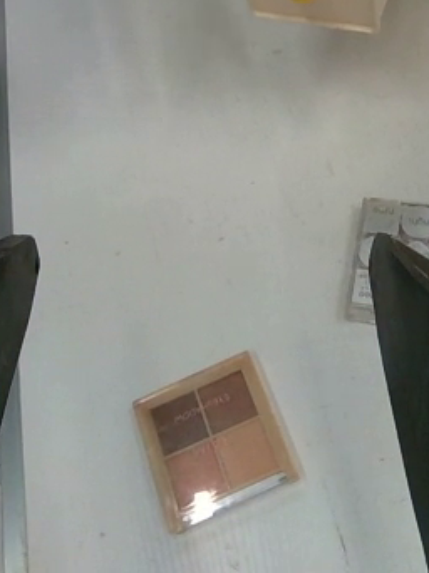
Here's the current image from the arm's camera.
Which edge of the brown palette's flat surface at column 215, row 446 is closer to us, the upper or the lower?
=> lower
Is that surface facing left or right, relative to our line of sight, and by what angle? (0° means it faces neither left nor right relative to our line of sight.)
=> left by 15 degrees
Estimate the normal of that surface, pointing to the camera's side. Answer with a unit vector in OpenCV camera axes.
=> [-0.25, -0.37, -0.90]
